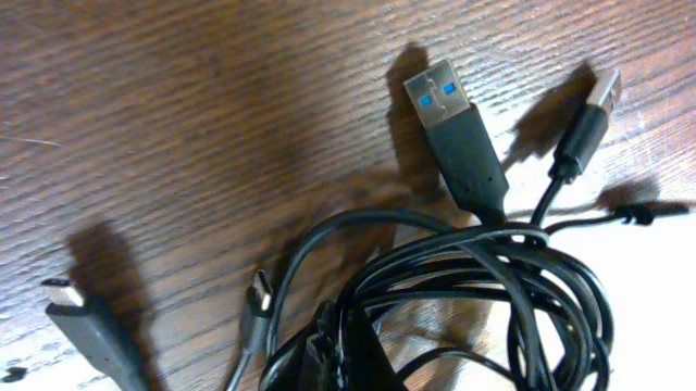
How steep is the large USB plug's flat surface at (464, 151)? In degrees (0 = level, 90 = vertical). 17 deg.
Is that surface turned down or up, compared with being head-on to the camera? Down.
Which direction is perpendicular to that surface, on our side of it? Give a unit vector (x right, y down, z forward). [0.04, 0.35, -0.94]
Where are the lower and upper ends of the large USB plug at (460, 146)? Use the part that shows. (493, 223) and (426, 69)
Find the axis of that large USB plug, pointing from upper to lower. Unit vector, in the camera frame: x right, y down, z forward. [0.48, 0.81, 0.33]
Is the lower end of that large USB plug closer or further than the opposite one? Further.
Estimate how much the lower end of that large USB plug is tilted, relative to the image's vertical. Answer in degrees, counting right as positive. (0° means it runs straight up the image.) 24
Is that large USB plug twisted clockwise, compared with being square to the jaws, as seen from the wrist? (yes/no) No.
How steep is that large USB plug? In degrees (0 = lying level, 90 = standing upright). 11 deg.
